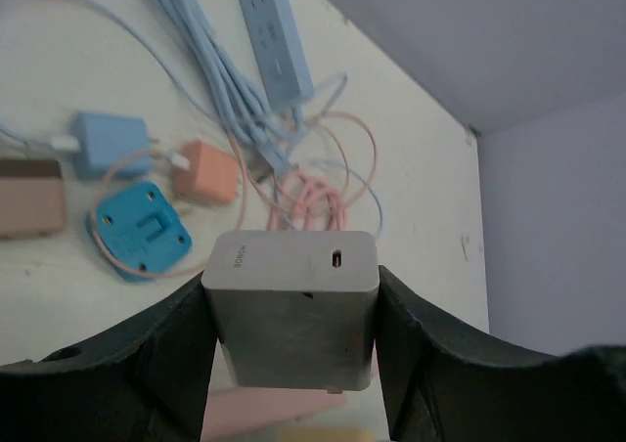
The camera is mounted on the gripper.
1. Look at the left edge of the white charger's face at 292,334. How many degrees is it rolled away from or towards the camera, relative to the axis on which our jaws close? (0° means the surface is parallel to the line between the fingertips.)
away by 5 degrees
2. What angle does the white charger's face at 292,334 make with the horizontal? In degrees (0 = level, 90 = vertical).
66 degrees
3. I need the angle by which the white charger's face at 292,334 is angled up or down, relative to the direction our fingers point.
up by 13 degrees
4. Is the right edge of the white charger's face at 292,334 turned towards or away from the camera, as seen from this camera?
towards
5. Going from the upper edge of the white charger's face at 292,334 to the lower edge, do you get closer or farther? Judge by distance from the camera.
farther
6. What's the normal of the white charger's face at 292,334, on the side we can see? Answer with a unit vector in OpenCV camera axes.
(-0.09, 0.59, -0.80)
